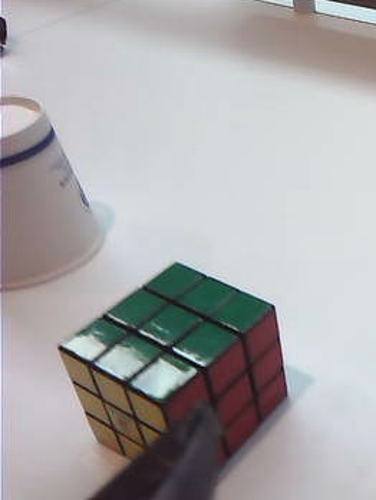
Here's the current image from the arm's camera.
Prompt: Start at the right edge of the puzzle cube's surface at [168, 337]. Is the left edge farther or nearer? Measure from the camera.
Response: farther

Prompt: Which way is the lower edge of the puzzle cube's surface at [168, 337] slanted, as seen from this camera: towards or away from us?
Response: towards

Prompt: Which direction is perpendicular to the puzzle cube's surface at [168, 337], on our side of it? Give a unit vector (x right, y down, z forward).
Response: x=-0.20, y=-0.76, z=-0.61

